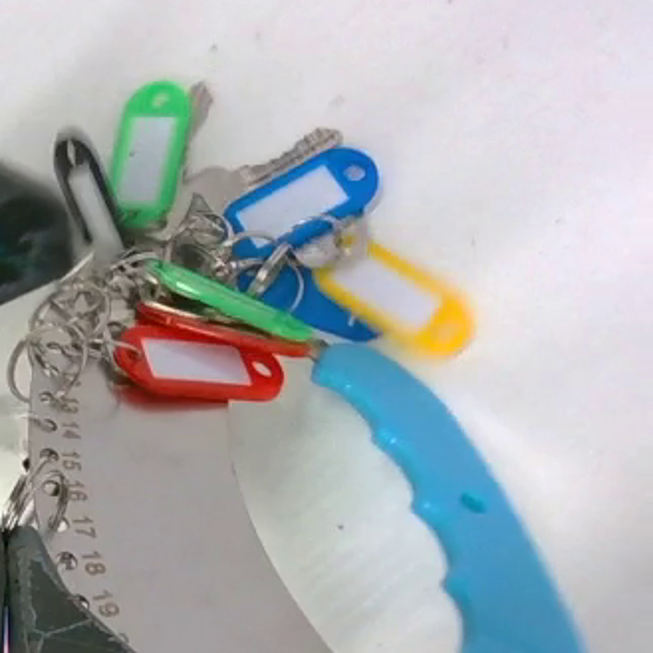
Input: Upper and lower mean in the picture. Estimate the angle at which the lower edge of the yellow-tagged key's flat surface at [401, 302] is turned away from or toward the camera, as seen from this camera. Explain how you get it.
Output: Normal (right, down, forward): [0.07, -0.19, -0.98]
Result: 13° toward the camera
